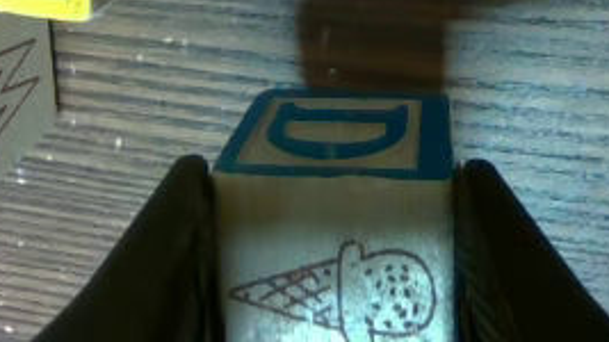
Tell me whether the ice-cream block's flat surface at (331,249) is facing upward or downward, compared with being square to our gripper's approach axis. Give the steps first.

Normal (right, down, forward): [-0.13, 0.32, -0.94]
Fingers: [0.07, -0.68, 0.73]
Result: Up.

